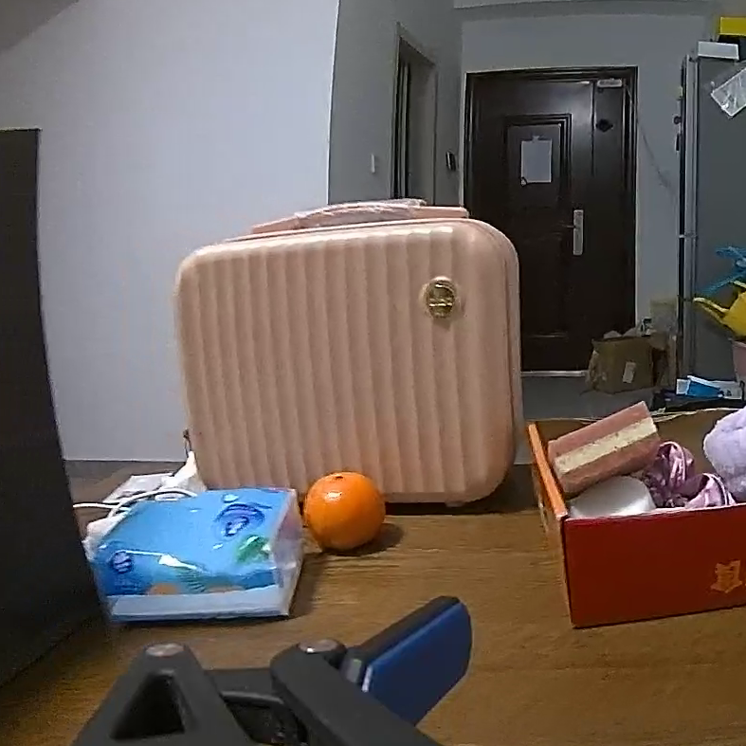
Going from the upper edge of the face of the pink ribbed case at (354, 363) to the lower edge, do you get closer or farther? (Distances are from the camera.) farther
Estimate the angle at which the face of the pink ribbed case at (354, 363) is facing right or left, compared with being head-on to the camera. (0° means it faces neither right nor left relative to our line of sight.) left by 19°
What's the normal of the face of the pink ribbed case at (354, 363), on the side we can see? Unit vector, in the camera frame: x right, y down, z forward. x=-0.30, y=0.19, z=-0.93
